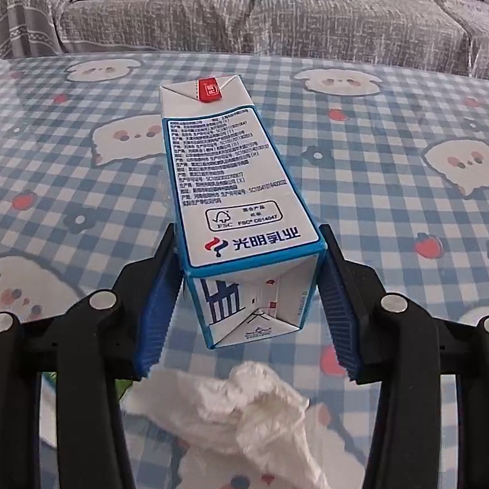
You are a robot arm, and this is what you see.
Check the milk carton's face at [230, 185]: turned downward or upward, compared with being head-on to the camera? up
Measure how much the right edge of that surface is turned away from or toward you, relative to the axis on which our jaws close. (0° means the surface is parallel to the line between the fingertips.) toward by 1 degree
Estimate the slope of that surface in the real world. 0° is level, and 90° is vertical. 2 degrees
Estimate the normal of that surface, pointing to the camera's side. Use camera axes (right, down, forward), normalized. [-0.03, -0.57, -0.82]
